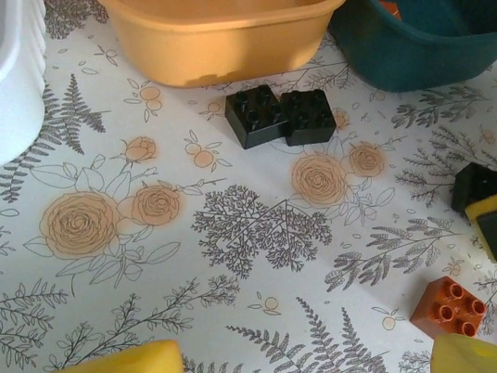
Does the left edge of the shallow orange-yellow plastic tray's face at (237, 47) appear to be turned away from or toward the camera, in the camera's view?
Toward.
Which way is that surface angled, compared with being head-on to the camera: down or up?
Down.
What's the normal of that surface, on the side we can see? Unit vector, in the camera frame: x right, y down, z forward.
[0.30, 0.92, -0.26]
